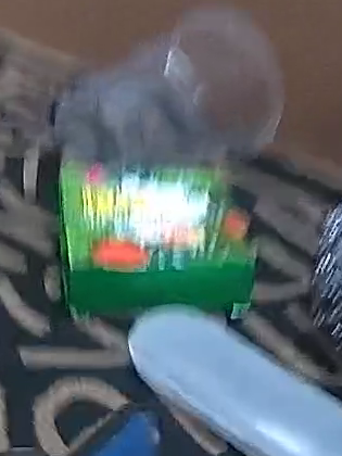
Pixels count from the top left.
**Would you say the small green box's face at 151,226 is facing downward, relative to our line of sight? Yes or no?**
no

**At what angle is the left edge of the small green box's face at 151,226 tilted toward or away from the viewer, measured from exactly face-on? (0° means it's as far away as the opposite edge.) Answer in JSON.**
{"direction": "toward", "degrees": 5}

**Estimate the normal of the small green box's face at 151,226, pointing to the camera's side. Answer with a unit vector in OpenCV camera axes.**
(0.07, -0.79, -0.60)

